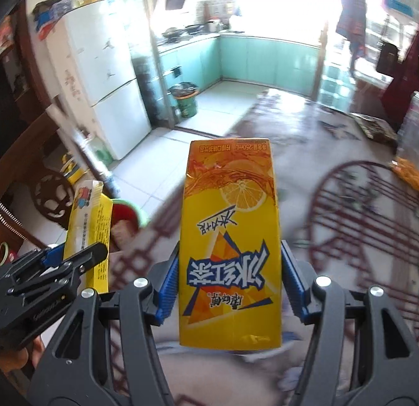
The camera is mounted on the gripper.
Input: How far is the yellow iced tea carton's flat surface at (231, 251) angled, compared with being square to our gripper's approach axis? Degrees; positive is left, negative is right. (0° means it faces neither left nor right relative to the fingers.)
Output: 4
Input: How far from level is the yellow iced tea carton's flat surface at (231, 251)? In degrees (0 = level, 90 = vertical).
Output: 12 degrees.
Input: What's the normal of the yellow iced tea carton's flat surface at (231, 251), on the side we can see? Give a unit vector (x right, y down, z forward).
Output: (-0.16, -0.36, -0.92)
